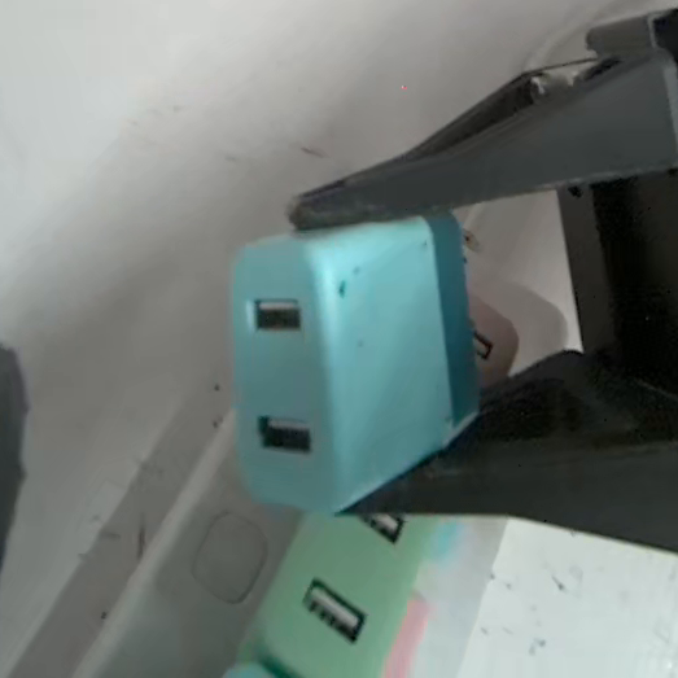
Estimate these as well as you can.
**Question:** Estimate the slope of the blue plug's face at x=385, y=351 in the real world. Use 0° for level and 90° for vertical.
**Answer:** 43 deg

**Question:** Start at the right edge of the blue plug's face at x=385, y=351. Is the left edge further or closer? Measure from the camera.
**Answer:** Closer

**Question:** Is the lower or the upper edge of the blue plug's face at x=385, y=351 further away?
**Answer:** Lower

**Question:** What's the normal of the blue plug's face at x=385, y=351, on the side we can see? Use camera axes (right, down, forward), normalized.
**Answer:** x=0.71, y=0.10, z=-0.70

